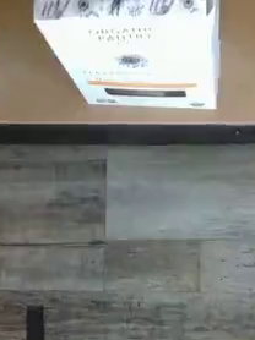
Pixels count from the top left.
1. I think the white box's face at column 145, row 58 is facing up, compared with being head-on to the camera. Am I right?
no
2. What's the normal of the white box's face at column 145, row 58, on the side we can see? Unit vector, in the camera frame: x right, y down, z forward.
[-0.05, 0.97, -0.24]
